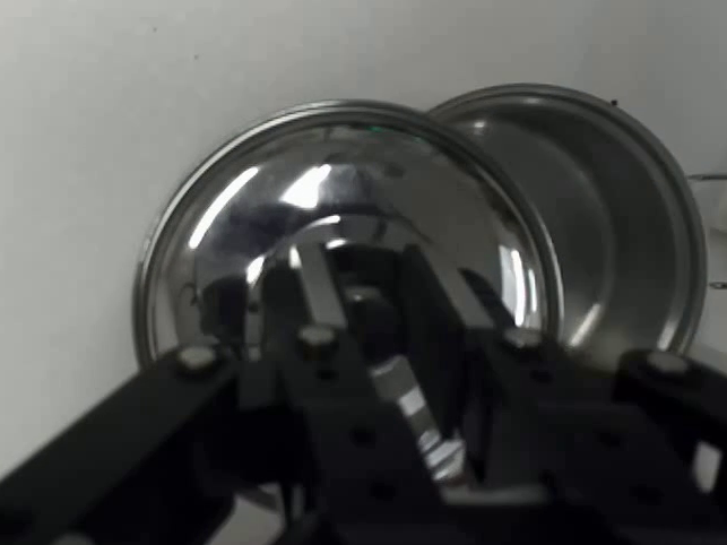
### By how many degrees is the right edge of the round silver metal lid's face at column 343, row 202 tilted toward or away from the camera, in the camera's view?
6 deg away from the camera.

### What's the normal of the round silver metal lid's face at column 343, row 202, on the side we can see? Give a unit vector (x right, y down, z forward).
(0.13, 0.05, -0.99)

